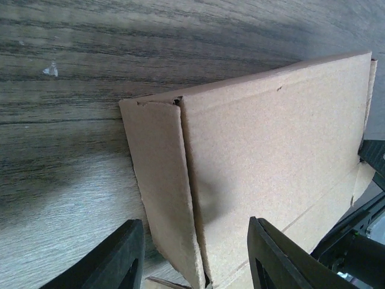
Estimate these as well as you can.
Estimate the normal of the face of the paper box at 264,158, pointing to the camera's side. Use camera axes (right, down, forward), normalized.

[0.61, 0.14, -0.78]

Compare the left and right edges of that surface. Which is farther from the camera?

the right edge

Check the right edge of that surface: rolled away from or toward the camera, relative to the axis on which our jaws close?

away

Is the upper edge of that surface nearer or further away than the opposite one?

nearer

